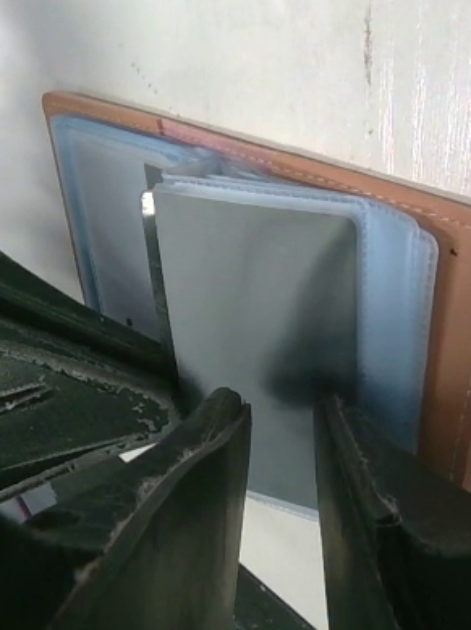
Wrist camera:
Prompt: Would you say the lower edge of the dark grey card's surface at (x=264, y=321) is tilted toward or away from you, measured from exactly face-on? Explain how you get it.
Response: Normal (right, down, forward): (-0.57, 0.43, -0.70)
Result: away

